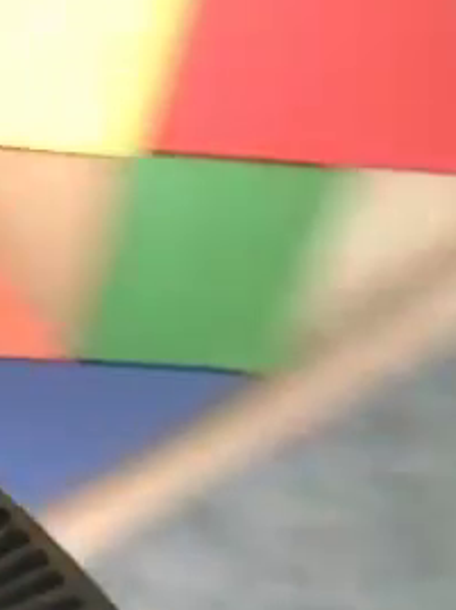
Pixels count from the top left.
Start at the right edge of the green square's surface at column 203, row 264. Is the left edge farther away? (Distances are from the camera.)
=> no
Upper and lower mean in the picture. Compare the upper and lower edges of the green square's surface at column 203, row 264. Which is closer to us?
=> upper
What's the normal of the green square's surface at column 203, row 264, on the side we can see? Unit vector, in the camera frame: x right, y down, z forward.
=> (0.44, 0.38, -0.81)
